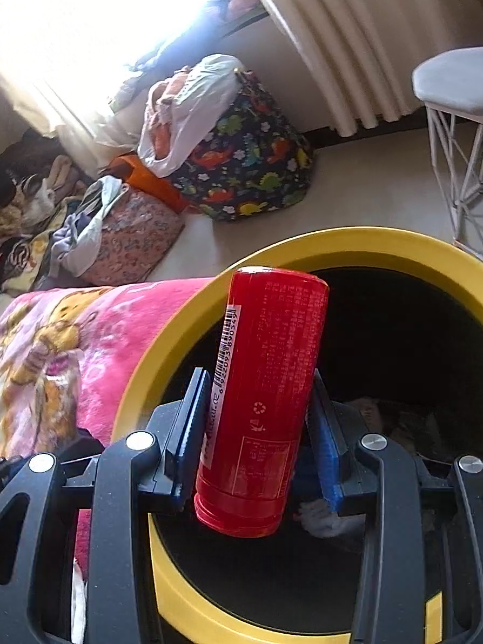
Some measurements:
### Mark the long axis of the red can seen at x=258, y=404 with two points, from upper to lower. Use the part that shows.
x=278, y=268 and x=236, y=537

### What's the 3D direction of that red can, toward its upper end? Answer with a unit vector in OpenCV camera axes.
x=0.15, y=-0.99, z=0.03

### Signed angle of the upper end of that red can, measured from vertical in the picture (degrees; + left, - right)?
-9

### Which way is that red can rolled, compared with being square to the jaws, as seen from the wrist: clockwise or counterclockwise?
Clockwise

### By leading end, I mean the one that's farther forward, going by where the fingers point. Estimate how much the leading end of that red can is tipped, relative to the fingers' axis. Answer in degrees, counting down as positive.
-69

